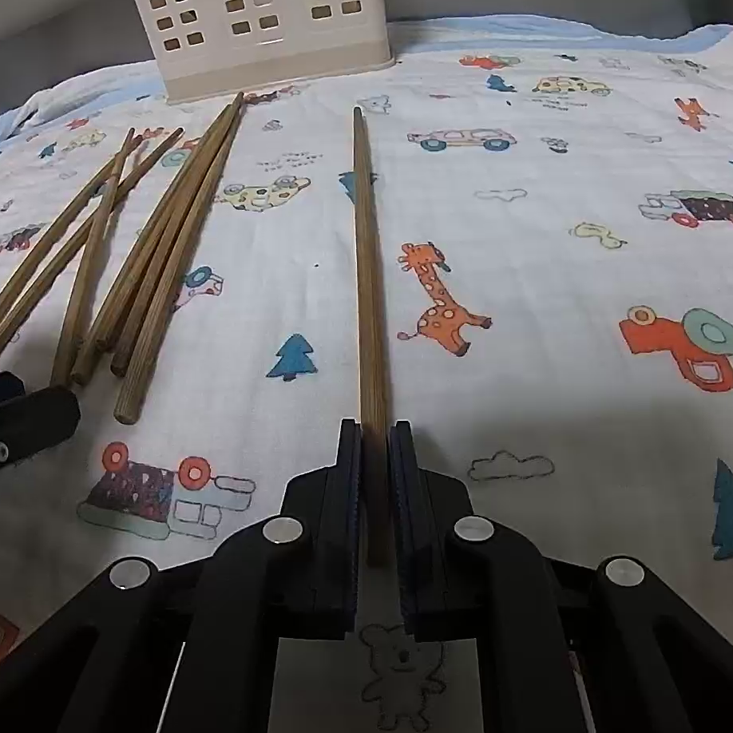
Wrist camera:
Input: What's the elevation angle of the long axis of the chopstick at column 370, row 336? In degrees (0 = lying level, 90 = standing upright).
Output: 1°
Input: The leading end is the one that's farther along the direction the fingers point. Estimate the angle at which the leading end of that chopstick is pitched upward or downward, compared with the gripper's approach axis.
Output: 32° up
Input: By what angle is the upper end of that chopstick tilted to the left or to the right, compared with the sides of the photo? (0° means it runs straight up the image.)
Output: 2° left
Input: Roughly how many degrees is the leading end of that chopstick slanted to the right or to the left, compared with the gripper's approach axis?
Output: 2° left
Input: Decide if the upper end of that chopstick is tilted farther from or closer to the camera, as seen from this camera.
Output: Farther
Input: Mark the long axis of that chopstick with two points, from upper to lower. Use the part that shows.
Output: column 360, row 106 and column 380, row 565
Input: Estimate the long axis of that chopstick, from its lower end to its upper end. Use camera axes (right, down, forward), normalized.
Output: [-0.03, -0.80, 0.60]
